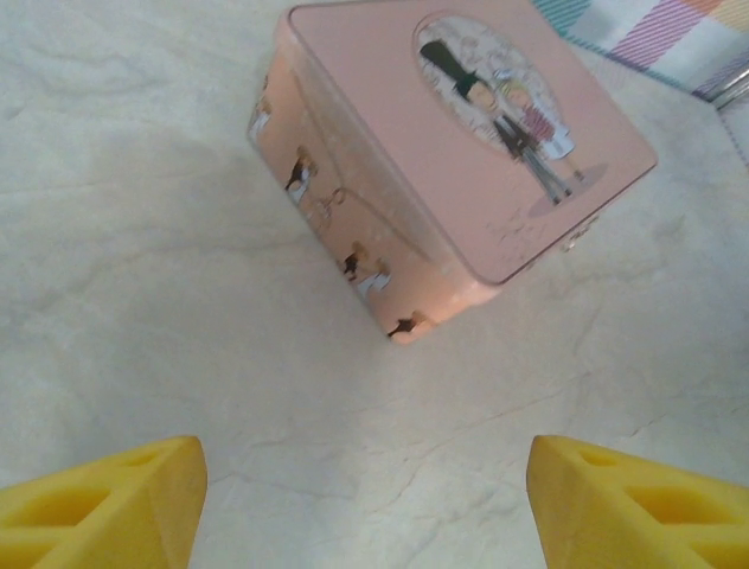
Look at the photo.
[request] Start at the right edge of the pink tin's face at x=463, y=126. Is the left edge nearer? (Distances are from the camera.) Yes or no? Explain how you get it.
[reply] Normal (right, down, forward): [0.45, -0.40, -0.80]
Result: Yes.
